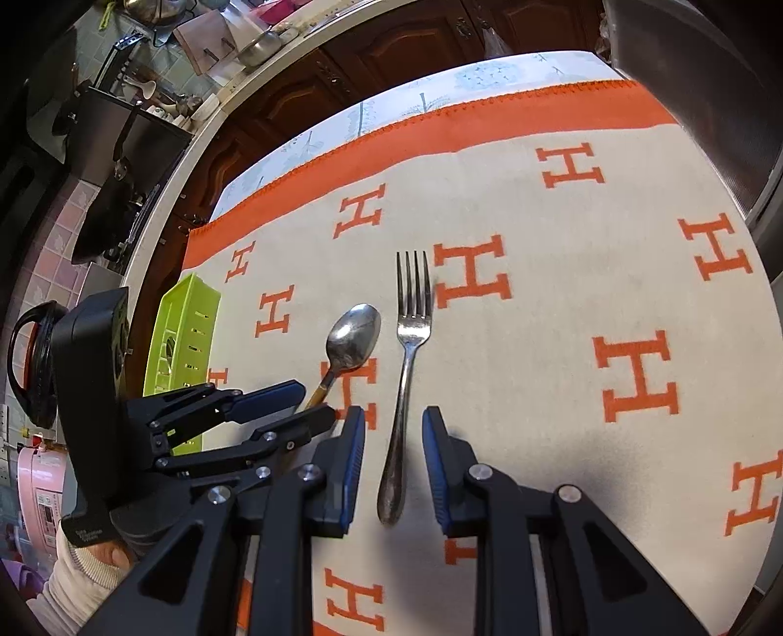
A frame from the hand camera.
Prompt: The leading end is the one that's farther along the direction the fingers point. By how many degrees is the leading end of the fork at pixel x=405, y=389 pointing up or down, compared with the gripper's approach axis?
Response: 62 deg up.

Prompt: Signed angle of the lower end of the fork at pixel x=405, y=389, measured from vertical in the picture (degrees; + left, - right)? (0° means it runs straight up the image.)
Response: 8

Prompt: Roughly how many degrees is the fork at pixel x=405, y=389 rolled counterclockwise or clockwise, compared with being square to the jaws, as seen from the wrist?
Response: 9 deg clockwise.

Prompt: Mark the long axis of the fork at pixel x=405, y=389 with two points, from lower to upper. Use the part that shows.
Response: x=384, y=524 and x=423, y=252

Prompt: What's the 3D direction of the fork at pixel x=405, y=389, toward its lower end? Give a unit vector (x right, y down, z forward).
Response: x=-0.15, y=0.95, z=-0.29

